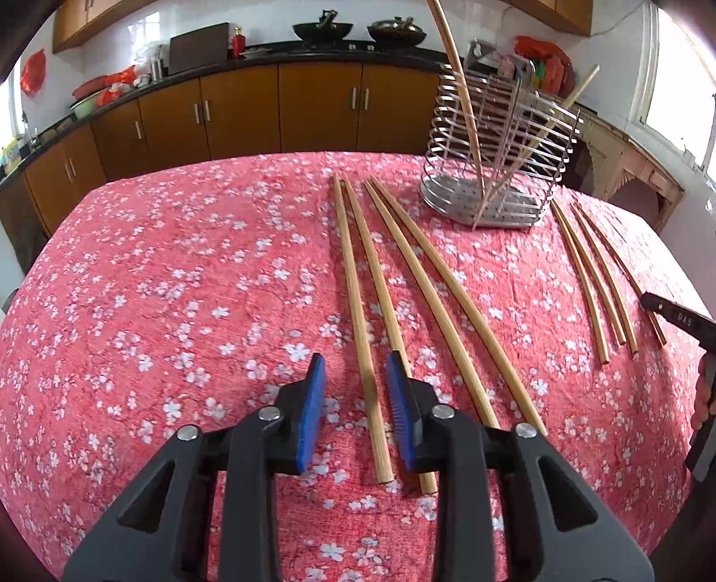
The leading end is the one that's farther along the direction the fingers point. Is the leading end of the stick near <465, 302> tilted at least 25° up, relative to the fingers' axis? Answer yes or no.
yes
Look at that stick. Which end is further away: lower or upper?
the upper end
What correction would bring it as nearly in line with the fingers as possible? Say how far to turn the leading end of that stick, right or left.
turn it right by 21°
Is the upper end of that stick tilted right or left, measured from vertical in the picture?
left
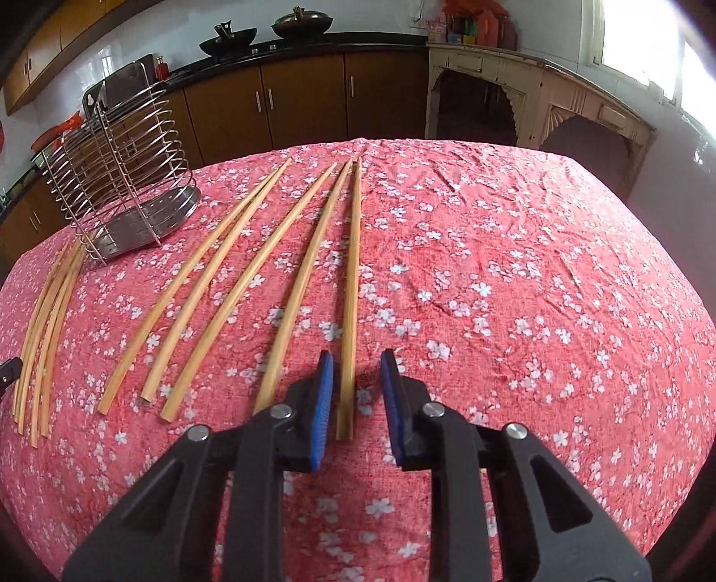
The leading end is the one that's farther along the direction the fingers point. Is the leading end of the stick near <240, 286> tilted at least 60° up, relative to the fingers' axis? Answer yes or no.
no
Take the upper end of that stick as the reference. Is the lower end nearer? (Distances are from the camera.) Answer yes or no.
yes
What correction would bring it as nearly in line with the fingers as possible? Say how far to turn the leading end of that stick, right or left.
turn it left by 20°
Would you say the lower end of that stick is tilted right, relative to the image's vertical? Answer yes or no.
no
